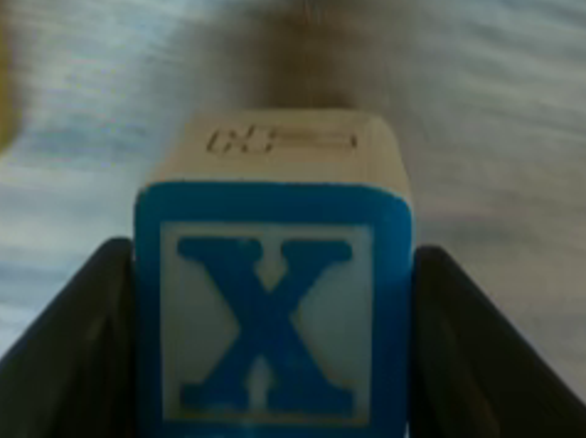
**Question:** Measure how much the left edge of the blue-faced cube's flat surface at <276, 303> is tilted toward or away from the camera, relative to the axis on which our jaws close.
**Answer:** 0 degrees

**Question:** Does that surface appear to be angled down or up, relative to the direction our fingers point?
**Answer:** up

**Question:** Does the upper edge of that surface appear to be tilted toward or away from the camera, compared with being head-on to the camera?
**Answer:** toward

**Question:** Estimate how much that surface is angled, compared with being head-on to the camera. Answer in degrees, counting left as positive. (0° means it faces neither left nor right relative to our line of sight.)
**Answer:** 1

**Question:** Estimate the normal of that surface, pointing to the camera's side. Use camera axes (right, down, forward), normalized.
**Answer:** x=-0.01, y=0.27, z=-0.96

